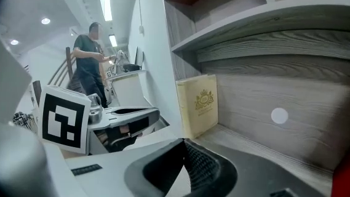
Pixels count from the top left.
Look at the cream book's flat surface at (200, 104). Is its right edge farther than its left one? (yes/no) yes
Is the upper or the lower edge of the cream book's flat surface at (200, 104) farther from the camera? the lower edge
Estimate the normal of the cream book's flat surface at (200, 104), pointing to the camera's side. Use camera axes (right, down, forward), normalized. x=0.45, y=0.19, z=-0.87
